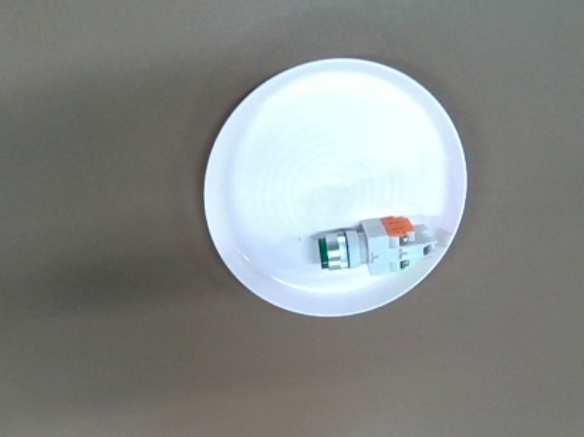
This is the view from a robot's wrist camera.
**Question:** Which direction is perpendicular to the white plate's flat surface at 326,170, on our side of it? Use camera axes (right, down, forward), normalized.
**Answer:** [0.05, 0.33, -0.94]

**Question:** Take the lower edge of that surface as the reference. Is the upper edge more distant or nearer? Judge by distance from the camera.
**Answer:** nearer

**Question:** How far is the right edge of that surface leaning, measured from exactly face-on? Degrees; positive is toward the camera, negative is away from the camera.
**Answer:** -6

